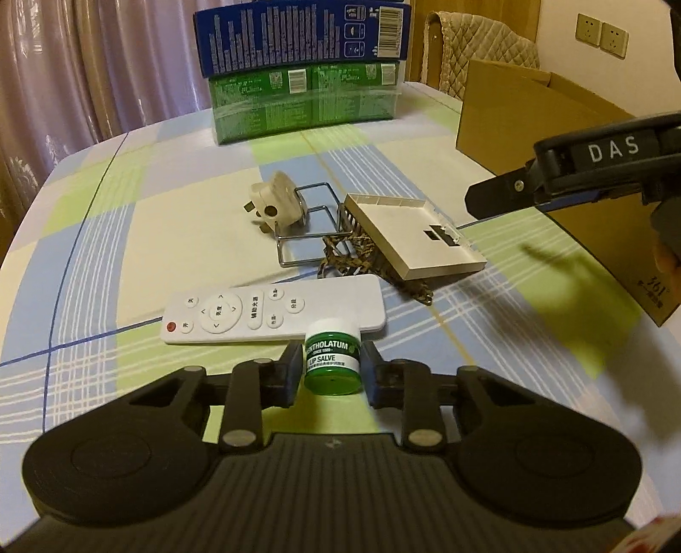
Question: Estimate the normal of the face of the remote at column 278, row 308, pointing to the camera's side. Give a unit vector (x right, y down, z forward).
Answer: x=-0.07, y=-0.63, z=-0.77

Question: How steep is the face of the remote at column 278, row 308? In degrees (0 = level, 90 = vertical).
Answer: 6 degrees

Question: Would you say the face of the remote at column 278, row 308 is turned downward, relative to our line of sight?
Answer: no

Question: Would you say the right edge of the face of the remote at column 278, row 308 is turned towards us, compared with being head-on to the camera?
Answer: yes

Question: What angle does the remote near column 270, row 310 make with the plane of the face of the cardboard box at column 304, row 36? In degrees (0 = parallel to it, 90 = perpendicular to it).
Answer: 13 degrees

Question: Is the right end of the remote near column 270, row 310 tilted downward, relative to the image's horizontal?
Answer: no

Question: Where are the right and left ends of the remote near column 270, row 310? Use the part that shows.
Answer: column 382, row 291 and column 159, row 326

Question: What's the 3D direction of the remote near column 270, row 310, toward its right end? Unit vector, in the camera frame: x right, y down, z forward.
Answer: x=0.98, y=-0.17, z=0.04

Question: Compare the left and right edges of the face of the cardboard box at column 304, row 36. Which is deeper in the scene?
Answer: right

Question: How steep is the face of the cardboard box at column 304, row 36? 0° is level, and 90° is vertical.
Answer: 90 degrees

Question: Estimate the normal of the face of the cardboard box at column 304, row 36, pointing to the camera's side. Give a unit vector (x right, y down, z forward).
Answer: x=0.37, y=0.71, z=-0.60

